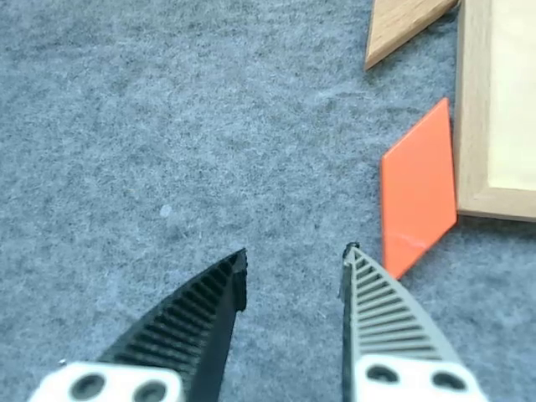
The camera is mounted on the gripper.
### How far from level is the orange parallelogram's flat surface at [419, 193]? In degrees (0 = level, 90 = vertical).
1 deg

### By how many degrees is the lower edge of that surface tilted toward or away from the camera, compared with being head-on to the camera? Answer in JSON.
{"direction": "toward", "degrees": 14}

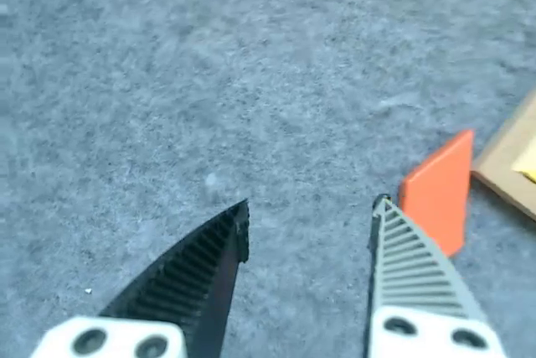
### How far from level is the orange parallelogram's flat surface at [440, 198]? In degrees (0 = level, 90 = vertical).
2 deg

